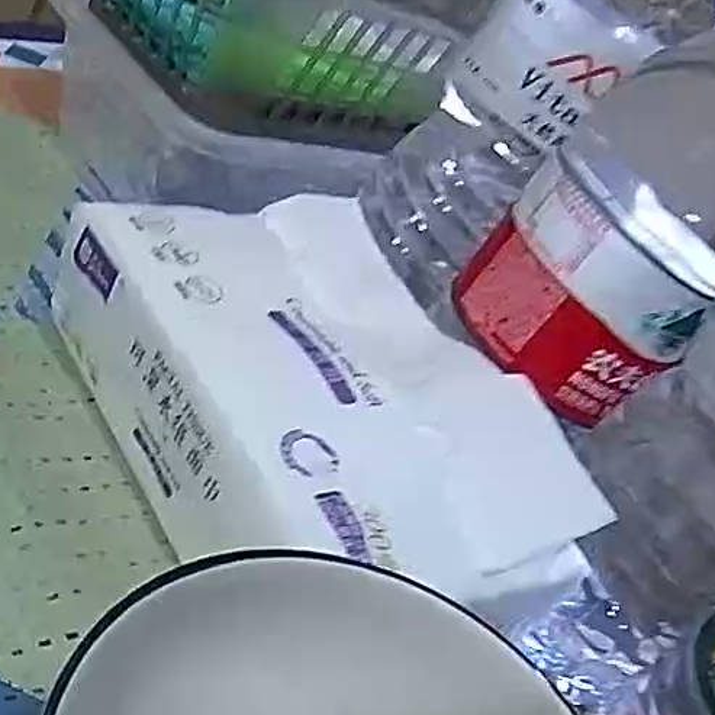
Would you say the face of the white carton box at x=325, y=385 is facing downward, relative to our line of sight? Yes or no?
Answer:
No.
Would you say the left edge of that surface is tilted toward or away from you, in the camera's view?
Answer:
Toward.
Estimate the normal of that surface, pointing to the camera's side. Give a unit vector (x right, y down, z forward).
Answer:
x=0.42, y=-0.71, z=-0.57
